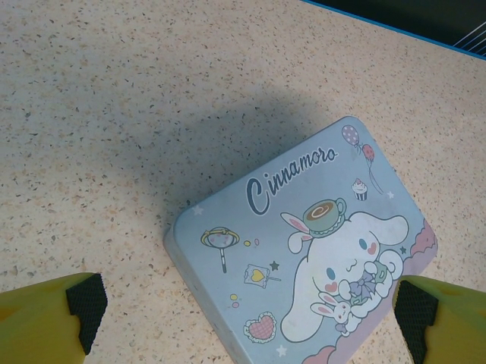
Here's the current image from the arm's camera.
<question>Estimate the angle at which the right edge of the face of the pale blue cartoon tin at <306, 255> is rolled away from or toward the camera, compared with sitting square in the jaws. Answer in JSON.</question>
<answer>{"direction": "away", "degrees": 21}</answer>
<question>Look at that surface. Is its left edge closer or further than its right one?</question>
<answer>Closer.</answer>
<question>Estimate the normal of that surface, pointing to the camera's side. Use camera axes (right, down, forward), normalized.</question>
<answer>(0.35, -0.28, -0.90)</answer>
